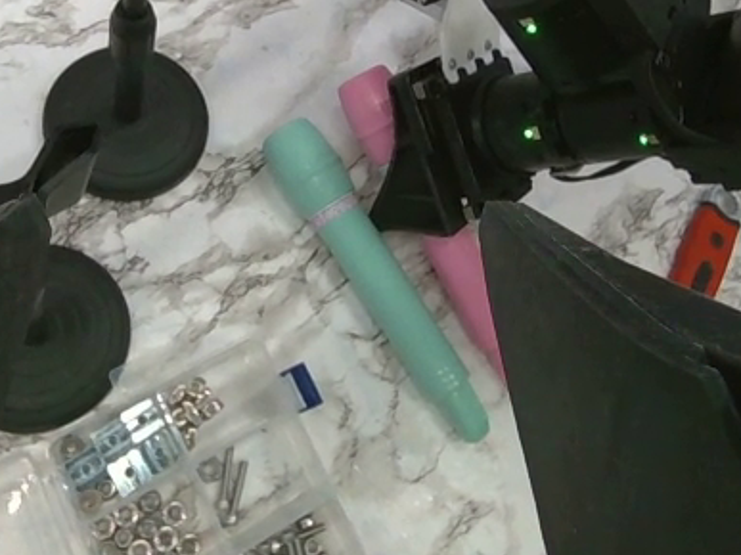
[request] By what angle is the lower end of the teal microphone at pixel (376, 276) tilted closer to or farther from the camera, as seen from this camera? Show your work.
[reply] Ends: lower (480, 439); upper (281, 127)
Axis, upper to lower (right, down, forward): x=0.54, y=0.84, z=0.08
Result: 5 degrees farther.
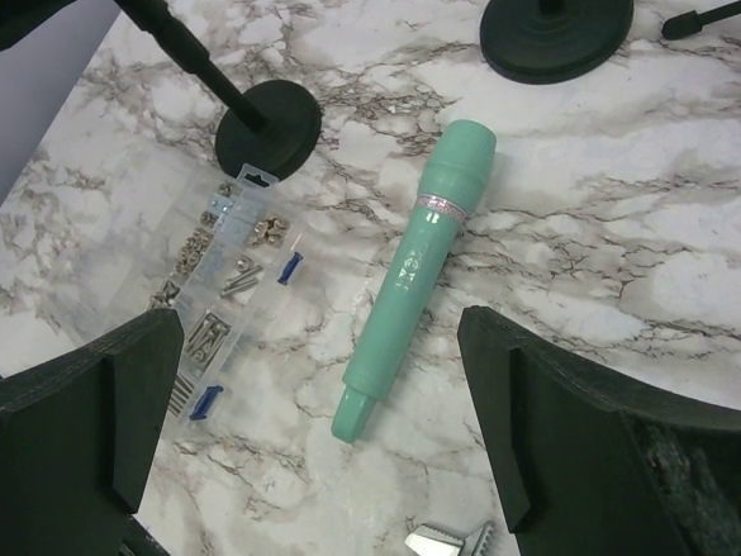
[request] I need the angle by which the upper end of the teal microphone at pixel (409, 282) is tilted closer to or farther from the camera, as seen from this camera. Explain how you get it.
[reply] Ends: upper (474, 122); lower (344, 441)
Axis, lower to upper (right, down, forward): x=0.38, y=-0.92, z=0.06
Result: 5 degrees farther.
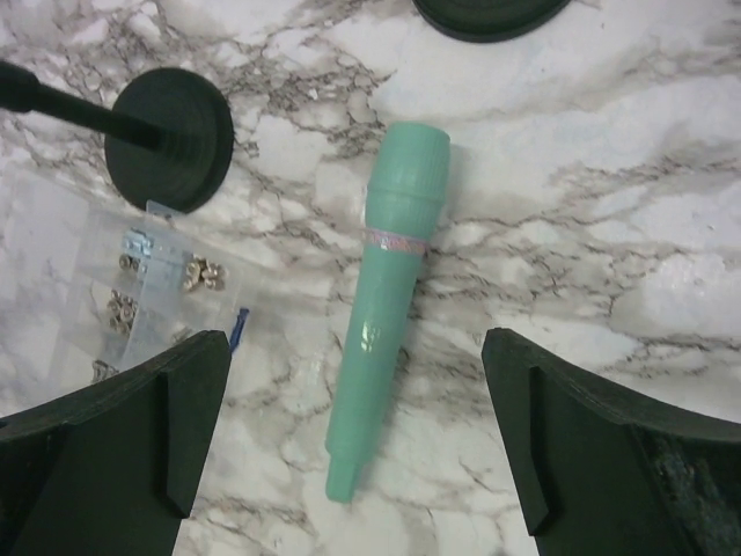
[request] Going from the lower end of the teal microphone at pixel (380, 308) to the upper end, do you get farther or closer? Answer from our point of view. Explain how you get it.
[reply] Ends: upper (420, 123); lower (339, 501)
Axis, lower to upper (right, down, forward): x=0.20, y=-0.97, z=-0.17
Result: Closer.
